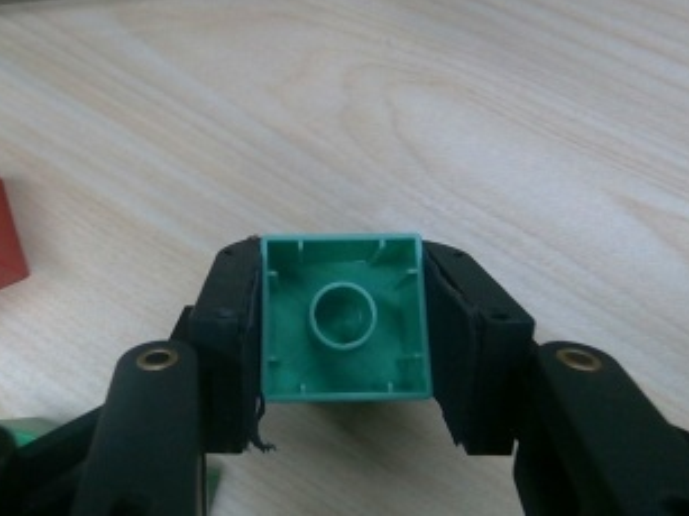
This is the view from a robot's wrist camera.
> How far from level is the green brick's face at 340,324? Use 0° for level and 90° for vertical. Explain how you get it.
Normal (right, down, forward): (0.06, -0.30, -0.95)
Up: (0.06, -0.28, -0.96)
Result: 1°.
